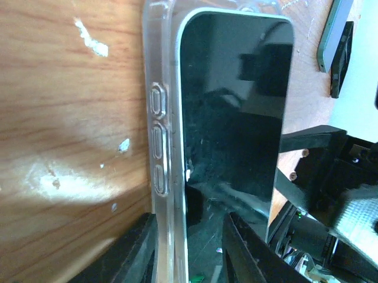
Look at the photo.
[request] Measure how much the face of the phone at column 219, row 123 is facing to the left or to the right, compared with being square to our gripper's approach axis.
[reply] Right by 40 deg
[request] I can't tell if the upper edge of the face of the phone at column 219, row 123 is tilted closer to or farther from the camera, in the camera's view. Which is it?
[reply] Closer
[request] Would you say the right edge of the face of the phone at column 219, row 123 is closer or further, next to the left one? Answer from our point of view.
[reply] Further
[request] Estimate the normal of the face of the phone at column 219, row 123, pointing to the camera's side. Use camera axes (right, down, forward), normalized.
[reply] x=0.64, y=0.28, z=-0.72
